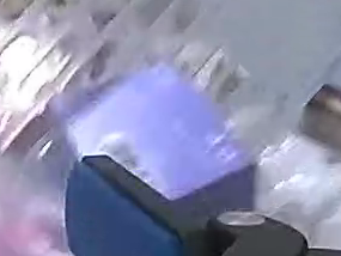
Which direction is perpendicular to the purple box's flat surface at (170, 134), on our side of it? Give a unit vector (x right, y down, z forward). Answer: (0.05, -0.74, -0.67)
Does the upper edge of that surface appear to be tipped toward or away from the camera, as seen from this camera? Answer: Away
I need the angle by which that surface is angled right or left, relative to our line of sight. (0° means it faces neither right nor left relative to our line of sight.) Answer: 4 deg right
